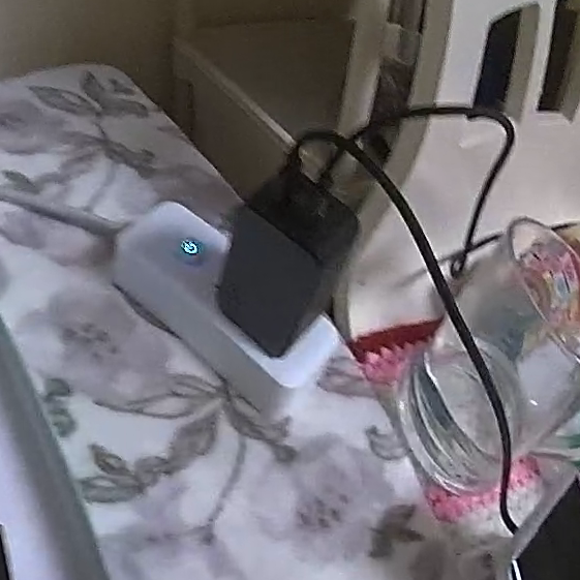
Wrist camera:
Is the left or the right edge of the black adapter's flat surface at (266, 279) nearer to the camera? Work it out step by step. Normal (right, down, forward): [-0.55, 0.51, -0.66]
Result: Right
